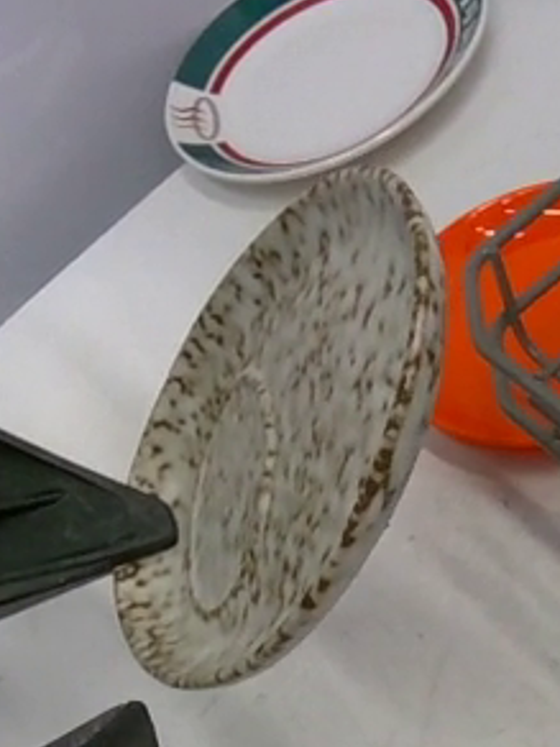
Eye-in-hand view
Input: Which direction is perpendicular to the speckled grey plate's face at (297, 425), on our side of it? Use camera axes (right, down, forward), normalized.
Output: x=-0.93, y=-0.21, z=-0.30
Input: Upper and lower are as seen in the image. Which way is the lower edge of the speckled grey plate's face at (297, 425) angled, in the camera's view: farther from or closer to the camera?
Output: closer to the camera
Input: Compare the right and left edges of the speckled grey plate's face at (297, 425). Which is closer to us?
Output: the right edge
